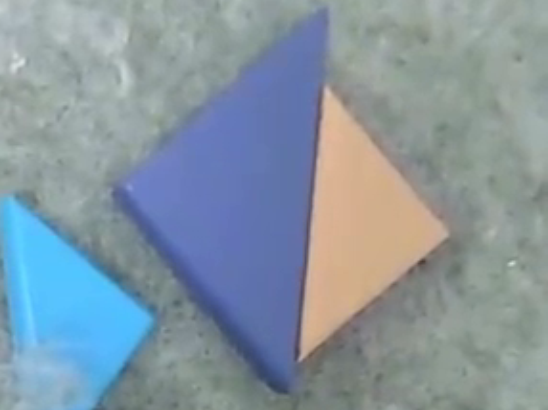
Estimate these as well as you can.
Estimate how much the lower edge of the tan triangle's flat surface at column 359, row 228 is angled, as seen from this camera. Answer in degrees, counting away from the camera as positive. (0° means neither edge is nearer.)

-8

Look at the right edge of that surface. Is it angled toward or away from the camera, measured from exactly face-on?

away from the camera

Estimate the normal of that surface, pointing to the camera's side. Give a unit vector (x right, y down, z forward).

x=0.40, y=-0.15, z=-0.91

